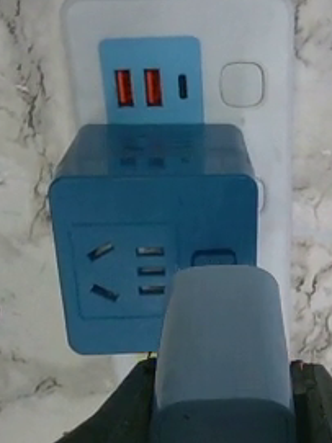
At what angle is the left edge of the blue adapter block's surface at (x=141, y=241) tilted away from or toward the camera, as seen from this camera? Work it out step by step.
Normal (right, down, forward): x=-0.03, y=0.36, z=-0.93
Result: Away by 4 degrees
